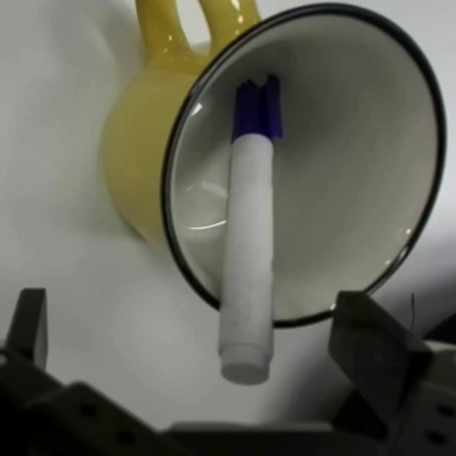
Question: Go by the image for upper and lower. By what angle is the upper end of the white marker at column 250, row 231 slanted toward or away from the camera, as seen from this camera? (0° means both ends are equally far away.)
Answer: 43 deg away.

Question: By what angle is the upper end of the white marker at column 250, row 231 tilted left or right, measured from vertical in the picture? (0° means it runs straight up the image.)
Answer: 3 deg right.

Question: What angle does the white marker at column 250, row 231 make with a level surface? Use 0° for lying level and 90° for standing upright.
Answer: 44 deg.

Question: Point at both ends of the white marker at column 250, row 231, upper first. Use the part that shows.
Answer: column 259, row 75 and column 242, row 384

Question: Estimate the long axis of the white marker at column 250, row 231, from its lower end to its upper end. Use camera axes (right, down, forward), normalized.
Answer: x=0.06, y=-0.77, z=0.63

